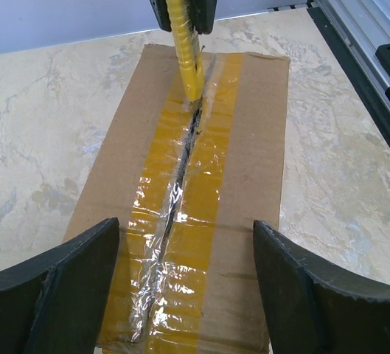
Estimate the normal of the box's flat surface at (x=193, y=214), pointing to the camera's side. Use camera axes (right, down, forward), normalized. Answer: x=-0.04, y=-0.49, z=-0.87
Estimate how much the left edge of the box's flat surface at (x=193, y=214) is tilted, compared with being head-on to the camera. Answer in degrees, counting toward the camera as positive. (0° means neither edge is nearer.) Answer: -3
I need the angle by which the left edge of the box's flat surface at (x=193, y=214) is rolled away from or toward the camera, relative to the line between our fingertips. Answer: 2° away
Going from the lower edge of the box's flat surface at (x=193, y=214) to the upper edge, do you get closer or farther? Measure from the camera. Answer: farther
